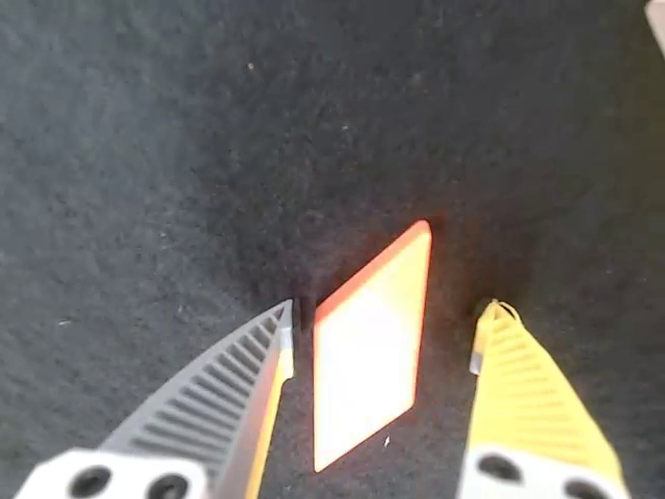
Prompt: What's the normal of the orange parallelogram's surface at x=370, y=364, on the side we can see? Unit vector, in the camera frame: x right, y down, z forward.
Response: (0.04, 0.45, -0.89)

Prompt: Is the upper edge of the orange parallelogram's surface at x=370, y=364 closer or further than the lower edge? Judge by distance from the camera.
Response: Closer.

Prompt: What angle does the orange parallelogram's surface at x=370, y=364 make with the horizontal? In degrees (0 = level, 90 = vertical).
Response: 4 deg.

